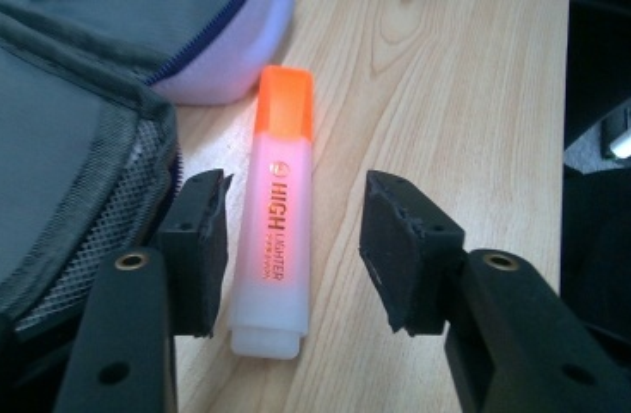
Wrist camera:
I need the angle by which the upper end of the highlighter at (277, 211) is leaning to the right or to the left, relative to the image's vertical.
4° to the right

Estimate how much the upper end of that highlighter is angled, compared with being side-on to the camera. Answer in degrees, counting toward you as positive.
-33

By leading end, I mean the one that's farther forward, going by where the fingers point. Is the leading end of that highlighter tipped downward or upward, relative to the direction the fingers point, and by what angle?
43° upward

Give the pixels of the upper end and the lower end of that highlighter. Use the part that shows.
(287, 67) and (266, 357)

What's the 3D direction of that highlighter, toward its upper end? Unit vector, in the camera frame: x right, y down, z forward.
x=0.01, y=-0.87, z=0.49

